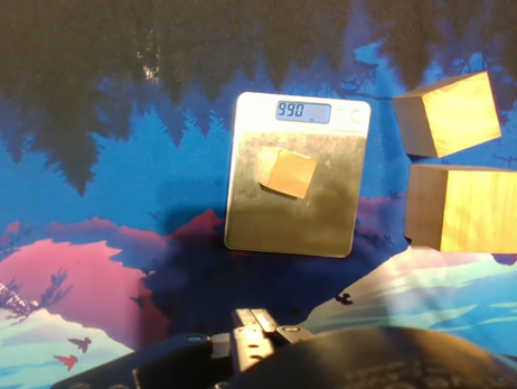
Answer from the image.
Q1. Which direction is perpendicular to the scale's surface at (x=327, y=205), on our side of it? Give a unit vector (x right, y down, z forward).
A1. (0.19, 0.13, -0.97)

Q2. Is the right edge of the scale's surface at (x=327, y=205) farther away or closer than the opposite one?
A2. Farther away.

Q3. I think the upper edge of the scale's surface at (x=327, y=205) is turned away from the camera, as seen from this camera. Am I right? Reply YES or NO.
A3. NO

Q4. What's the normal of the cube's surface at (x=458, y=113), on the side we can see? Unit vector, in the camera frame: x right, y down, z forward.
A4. (0.14, 0.13, -0.98)

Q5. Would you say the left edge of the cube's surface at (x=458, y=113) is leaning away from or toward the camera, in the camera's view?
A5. Toward.

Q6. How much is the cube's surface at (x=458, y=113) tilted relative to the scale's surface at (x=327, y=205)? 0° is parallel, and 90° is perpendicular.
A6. 3 deg.

